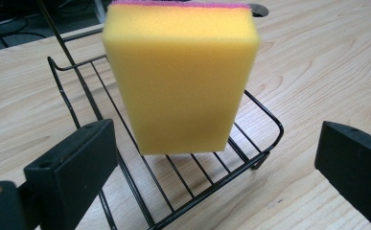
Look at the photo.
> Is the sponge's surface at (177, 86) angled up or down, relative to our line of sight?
down
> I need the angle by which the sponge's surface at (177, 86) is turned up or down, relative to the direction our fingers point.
down by 35°
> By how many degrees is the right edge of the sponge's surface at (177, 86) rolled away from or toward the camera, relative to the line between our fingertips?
away by 3°
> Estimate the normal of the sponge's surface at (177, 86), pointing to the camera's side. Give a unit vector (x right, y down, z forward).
[0.02, 0.79, -0.61]
